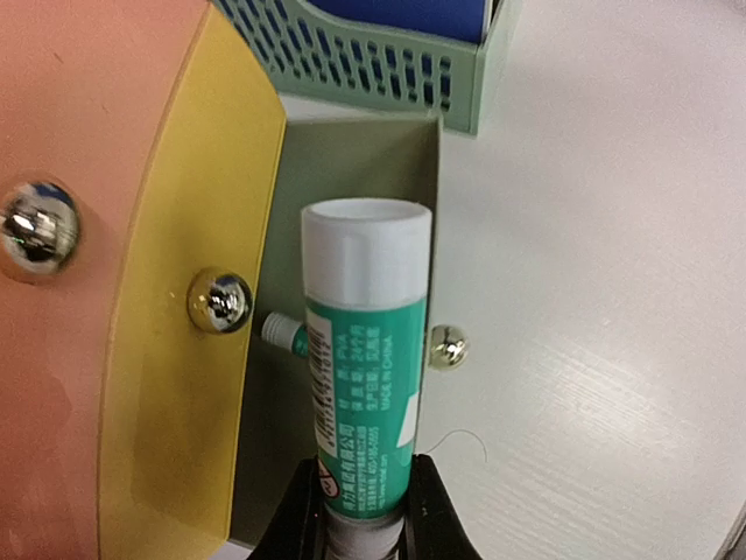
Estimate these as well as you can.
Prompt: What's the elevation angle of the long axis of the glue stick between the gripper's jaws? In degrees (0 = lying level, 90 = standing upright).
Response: 31°

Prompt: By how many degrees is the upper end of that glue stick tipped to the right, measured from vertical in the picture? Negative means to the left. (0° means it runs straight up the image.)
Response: 0

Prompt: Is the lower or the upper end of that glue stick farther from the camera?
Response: lower

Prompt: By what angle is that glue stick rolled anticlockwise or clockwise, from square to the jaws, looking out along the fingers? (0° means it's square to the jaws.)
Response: anticlockwise by 1°

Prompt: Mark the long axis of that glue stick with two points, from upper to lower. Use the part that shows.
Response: (363, 198) and (365, 559)

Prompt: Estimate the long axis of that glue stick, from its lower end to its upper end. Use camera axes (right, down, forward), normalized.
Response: [0.00, -0.95, -0.31]

